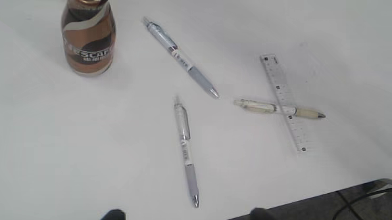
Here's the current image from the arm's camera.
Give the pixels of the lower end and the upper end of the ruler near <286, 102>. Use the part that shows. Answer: <305, 151> and <267, 53>
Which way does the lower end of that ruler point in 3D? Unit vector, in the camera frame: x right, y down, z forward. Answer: (0.30, 0.91, -0.28)
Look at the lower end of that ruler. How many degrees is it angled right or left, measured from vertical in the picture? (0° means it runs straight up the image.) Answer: Right by 21°
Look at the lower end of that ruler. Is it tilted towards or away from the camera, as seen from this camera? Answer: Towards the camera
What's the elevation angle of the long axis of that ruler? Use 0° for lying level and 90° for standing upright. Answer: 3°
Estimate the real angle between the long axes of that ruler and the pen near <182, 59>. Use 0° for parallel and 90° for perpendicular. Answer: 28°
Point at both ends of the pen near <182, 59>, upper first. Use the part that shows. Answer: <144, 17> and <218, 98>
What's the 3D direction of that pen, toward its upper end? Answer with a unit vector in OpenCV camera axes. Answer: (-0.68, -0.73, 0.03)
